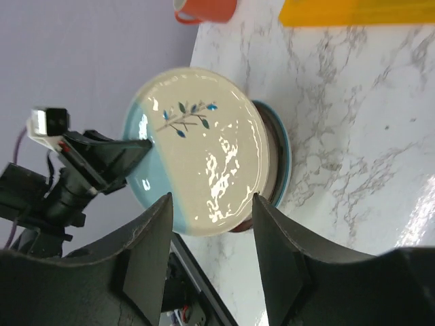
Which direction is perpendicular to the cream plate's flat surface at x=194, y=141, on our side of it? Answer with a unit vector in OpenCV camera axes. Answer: x=-0.41, y=0.20, z=-0.89
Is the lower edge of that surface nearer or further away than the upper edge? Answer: Further away.
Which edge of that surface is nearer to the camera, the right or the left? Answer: Right.
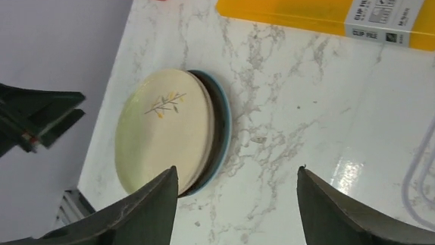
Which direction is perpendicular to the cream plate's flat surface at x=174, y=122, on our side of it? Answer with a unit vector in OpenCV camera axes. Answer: x=-0.61, y=-0.19, z=-0.77
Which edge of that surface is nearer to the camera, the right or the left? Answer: Right.
